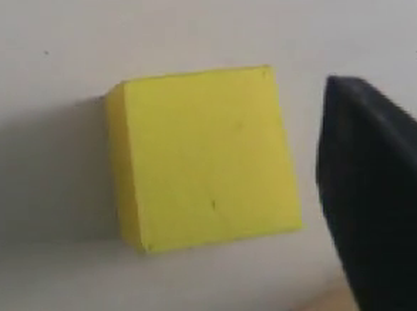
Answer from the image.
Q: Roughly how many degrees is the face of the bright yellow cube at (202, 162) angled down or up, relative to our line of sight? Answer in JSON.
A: {"direction": "up", "degrees": 2}
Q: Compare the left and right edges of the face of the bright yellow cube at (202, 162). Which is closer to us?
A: the left edge
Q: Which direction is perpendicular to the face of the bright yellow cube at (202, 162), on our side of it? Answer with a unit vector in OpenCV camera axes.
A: x=0.25, y=-0.04, z=-0.97
